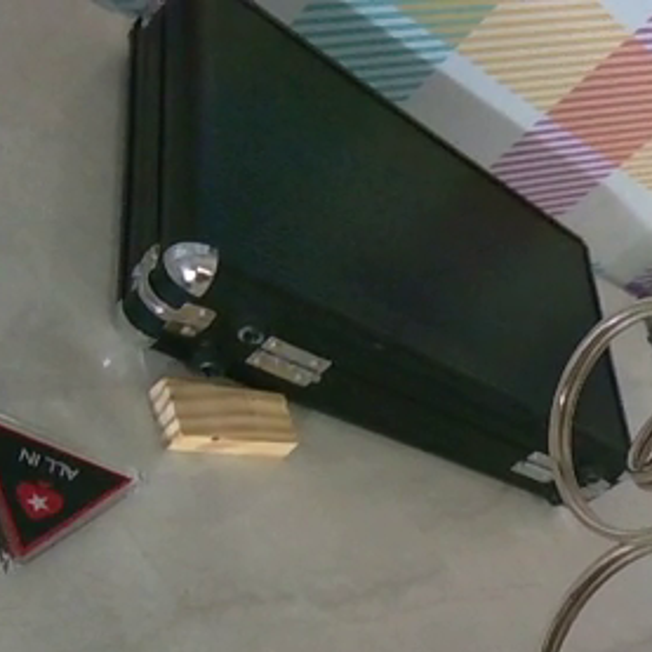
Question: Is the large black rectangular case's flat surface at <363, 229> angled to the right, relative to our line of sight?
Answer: yes

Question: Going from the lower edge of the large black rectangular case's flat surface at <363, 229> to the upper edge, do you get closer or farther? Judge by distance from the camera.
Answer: farther

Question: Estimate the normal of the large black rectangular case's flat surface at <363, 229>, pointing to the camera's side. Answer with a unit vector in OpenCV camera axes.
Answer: (0.58, -0.53, -0.61)

